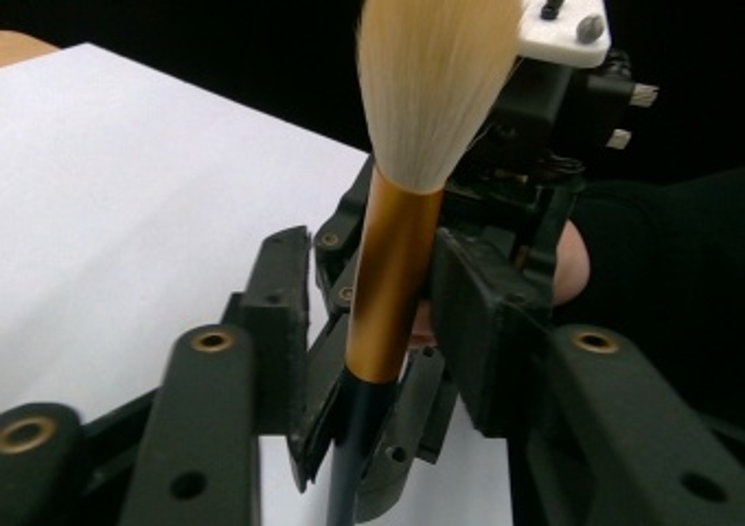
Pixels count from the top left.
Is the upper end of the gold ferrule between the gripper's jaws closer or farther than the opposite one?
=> closer
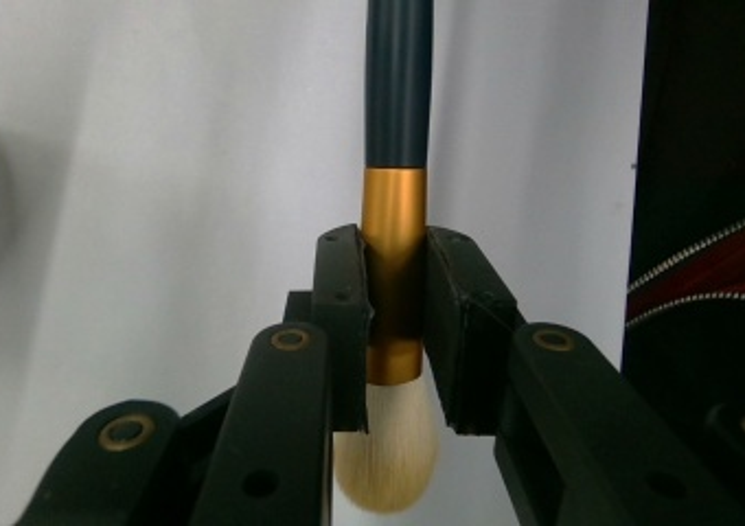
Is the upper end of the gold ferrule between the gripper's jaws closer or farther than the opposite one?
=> closer
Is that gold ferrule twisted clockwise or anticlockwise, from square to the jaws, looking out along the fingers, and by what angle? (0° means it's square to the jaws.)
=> 2 degrees anticlockwise
